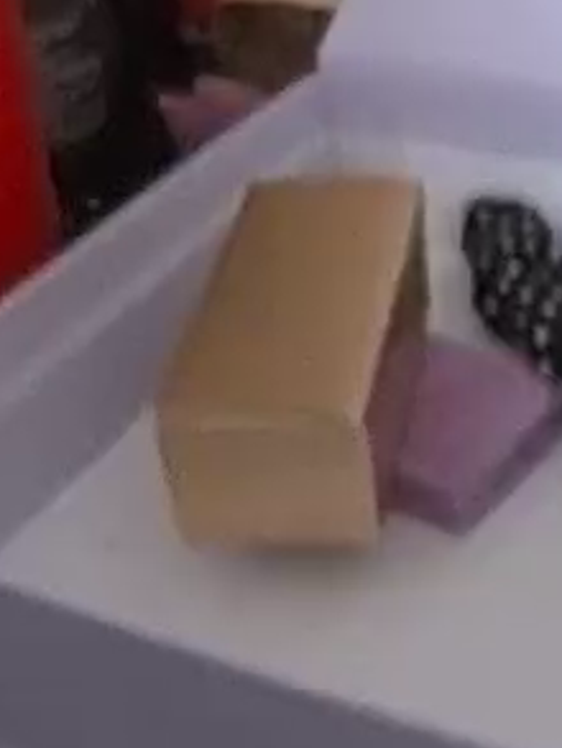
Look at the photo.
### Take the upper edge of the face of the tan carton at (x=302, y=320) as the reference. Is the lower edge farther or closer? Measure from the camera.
closer

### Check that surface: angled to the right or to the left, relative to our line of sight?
left

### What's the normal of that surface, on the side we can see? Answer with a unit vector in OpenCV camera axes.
(-0.12, -0.81, -0.57)

